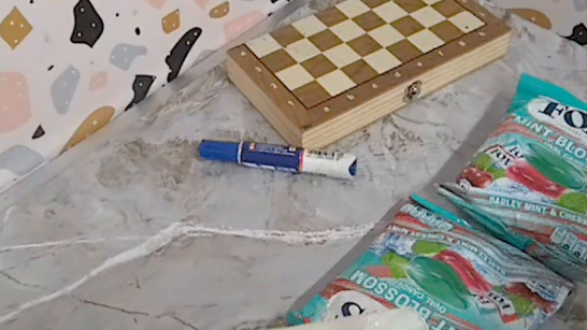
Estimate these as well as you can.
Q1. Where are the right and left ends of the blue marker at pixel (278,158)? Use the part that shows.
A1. (357,168) and (199,148)

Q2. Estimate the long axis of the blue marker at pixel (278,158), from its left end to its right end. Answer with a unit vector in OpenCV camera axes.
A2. [0.98, 0.12, -0.15]

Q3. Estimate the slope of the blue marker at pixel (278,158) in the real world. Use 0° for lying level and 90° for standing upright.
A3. 3°

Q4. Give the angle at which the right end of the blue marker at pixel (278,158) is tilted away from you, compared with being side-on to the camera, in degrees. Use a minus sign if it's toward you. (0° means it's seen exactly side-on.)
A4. -10

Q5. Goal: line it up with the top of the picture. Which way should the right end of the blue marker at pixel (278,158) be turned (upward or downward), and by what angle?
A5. turn it 7° up

